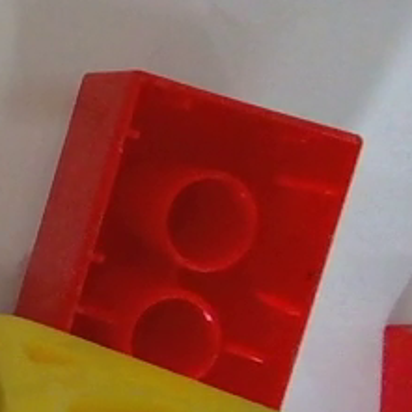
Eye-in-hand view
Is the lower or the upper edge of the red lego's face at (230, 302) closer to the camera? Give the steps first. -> Normal (right, down, forward): (0.46, 0.19, -0.86)
Result: upper
